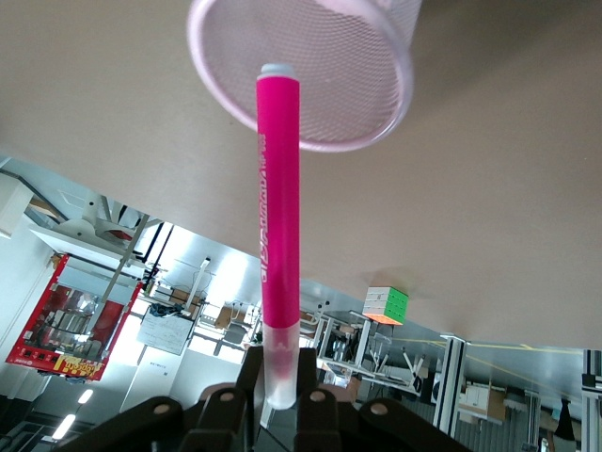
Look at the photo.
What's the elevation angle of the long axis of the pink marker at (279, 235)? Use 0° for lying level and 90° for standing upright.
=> 52°.
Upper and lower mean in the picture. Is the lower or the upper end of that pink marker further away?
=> Lower.
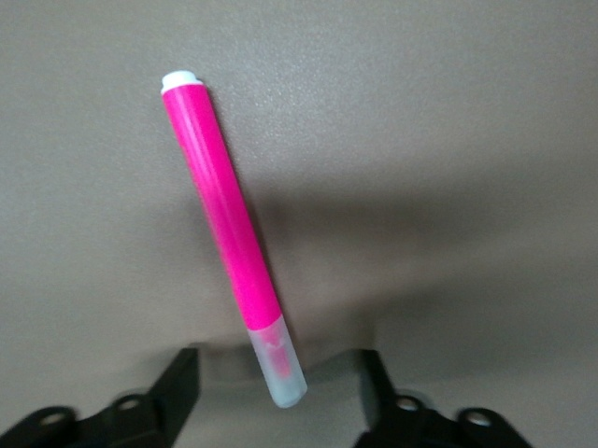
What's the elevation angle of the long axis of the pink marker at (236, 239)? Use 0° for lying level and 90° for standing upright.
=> 1°.
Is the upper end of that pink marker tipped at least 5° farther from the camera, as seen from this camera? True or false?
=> False.
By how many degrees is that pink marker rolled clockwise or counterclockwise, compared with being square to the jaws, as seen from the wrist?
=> 16° CCW.
